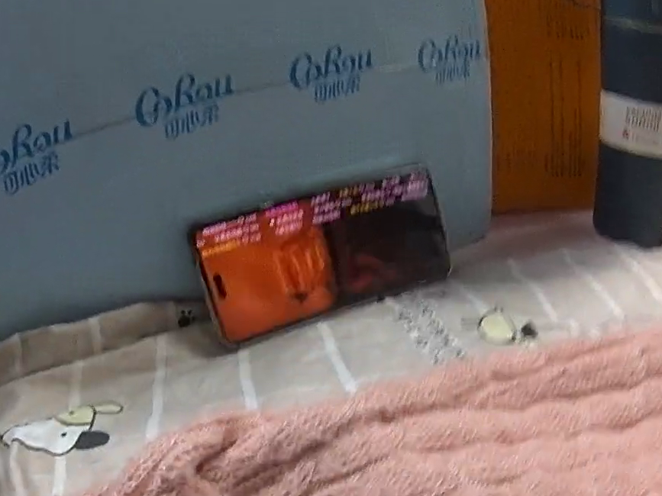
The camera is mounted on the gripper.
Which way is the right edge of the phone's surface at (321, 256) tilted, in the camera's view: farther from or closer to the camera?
farther from the camera
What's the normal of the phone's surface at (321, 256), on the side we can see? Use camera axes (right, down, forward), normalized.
(0.40, -0.07, -0.92)
